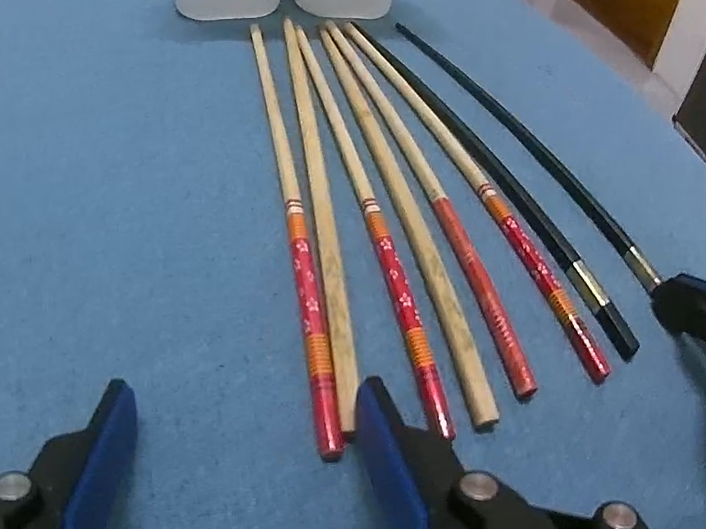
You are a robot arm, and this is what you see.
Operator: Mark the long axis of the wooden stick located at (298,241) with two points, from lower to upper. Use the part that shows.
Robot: (334,459) and (255,24)
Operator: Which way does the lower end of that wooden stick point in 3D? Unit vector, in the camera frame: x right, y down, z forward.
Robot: x=0.20, y=0.77, z=-0.61
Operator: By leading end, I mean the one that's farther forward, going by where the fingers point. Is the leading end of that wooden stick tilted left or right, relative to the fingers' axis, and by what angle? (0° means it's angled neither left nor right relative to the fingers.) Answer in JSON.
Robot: {"direction": "left", "degrees": 5}
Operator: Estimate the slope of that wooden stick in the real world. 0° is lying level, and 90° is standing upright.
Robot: 0 degrees
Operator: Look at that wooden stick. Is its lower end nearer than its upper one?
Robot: yep
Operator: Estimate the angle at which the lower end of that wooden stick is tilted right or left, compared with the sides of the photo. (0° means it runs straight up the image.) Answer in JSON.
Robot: {"direction": "right", "degrees": 10}
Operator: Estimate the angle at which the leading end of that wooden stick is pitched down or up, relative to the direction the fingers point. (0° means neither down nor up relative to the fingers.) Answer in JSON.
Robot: {"direction": "up", "degrees": 36}
